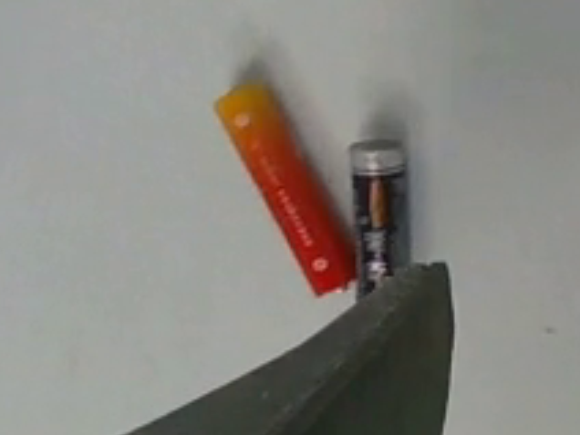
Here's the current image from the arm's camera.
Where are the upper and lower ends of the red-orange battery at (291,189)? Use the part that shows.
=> (239,87) and (343,288)
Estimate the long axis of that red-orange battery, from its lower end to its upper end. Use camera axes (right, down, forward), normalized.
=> [-0.45, -0.89, 0.03]
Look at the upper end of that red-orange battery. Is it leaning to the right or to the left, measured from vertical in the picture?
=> Left.
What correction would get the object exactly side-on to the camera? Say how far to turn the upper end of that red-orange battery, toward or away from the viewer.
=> Turn it 3 degrees toward the viewer.
